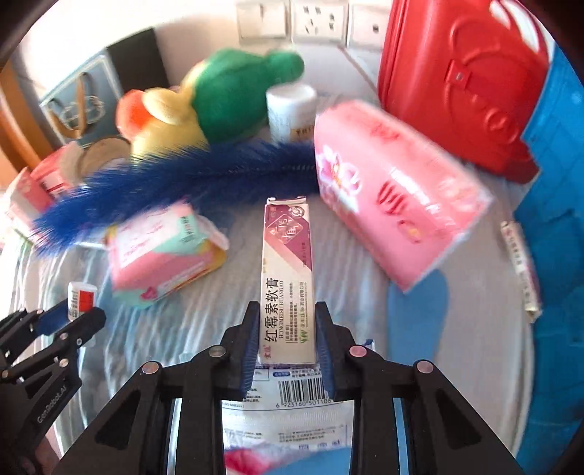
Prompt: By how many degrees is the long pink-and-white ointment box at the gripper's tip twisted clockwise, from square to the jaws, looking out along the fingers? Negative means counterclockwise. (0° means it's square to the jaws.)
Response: 0

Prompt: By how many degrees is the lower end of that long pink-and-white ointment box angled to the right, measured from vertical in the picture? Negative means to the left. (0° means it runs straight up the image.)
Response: 0

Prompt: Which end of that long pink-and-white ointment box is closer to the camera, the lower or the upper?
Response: lower

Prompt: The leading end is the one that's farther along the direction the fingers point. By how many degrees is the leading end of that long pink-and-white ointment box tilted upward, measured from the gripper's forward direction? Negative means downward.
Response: 52

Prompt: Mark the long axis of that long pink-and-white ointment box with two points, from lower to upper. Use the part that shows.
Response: [285, 364] and [286, 197]

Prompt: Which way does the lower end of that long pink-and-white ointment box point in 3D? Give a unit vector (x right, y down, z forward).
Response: x=0.01, y=0.90, z=-0.44

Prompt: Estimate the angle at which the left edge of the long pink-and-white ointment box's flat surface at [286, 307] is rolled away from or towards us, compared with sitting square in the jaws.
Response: away by 1°

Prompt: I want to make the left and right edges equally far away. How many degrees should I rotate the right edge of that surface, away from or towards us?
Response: turn it away from us by 1°

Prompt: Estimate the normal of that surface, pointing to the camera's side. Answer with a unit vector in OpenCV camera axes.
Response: x=0.00, y=-0.42, z=-0.91

